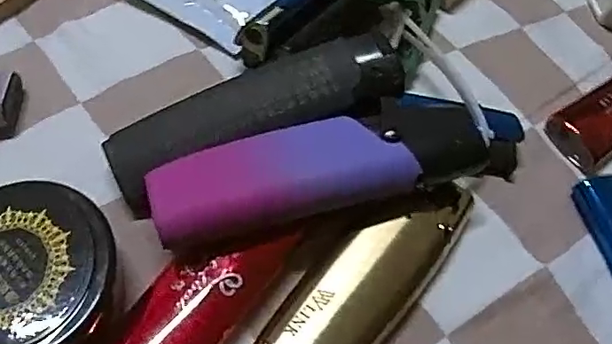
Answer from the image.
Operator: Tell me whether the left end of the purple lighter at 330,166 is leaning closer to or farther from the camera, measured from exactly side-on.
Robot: closer
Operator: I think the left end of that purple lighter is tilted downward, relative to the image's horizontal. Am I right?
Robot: yes
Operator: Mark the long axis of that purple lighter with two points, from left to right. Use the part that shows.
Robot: 153,219 and 510,129
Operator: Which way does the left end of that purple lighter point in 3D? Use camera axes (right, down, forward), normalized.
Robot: x=-0.93, y=0.26, z=-0.25
